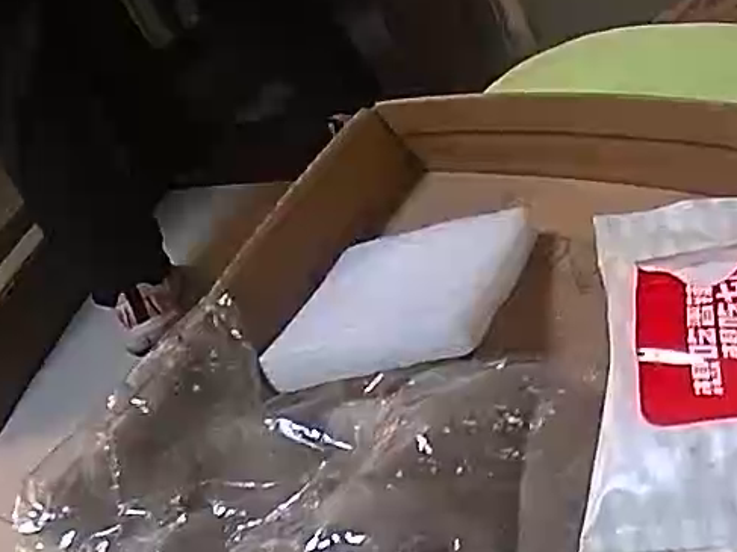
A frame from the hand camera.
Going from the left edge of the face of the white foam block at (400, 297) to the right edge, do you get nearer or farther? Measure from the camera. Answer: nearer
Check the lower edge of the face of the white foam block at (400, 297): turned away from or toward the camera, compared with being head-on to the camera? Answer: toward the camera
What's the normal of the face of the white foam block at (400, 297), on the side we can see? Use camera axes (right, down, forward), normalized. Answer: (-0.43, -0.79, -0.45)
